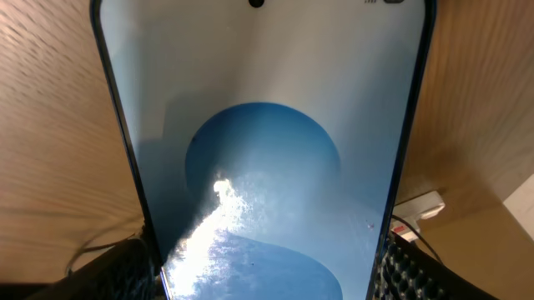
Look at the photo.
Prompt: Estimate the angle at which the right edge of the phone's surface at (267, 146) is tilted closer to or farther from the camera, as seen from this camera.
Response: Closer to the camera by 2°

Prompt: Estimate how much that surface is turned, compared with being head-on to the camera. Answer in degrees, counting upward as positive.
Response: -23

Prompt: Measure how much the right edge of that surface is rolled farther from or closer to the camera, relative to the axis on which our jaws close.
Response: Closer to the camera by 1°

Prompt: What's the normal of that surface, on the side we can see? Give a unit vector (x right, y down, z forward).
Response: x=-0.03, y=0.40, z=-0.92

